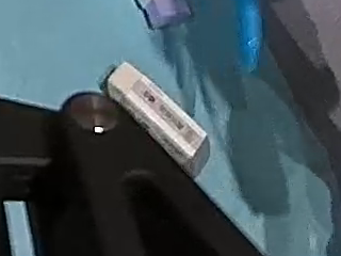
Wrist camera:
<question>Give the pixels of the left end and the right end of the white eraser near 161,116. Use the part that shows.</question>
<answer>111,69 and 209,163</answer>
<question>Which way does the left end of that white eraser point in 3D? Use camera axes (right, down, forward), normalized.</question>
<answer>[-0.73, -0.68, -0.11]</answer>
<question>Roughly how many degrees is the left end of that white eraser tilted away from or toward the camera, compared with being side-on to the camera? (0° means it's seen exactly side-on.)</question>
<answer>toward by 5 degrees</answer>
